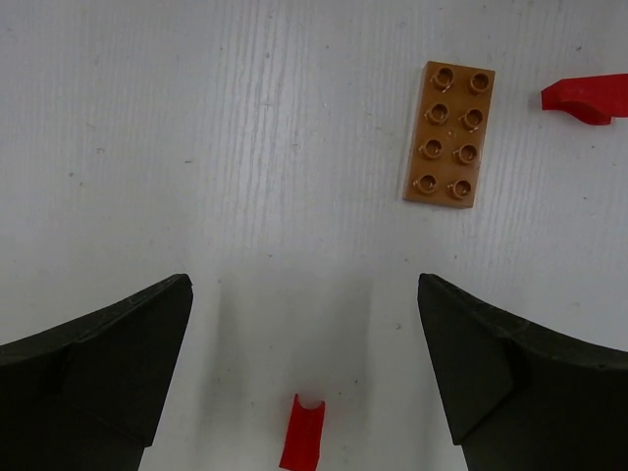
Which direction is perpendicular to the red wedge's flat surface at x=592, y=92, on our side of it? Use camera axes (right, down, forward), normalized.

[-0.04, 0.04, -1.00]

